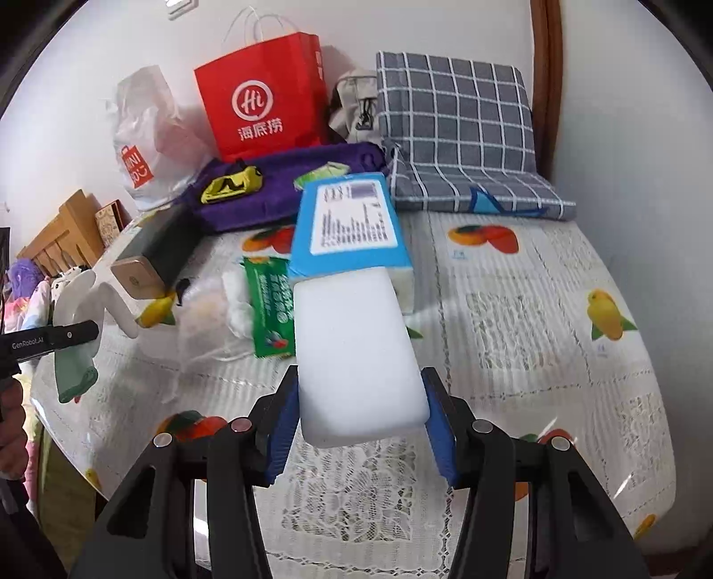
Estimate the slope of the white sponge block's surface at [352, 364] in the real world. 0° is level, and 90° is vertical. 5°
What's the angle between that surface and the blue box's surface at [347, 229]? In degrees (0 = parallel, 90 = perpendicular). 3°
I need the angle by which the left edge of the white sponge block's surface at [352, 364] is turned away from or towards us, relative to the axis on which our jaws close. 5° away from us
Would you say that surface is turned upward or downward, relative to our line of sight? upward
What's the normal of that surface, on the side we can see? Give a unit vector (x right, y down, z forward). [-0.10, -0.63, -0.77]
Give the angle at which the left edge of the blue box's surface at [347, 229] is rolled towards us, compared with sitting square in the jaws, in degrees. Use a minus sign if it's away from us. -6
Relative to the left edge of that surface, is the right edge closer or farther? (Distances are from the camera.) closer
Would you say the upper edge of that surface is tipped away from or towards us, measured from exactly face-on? away from us
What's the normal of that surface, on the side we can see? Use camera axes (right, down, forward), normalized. [-0.11, -0.67, -0.74]
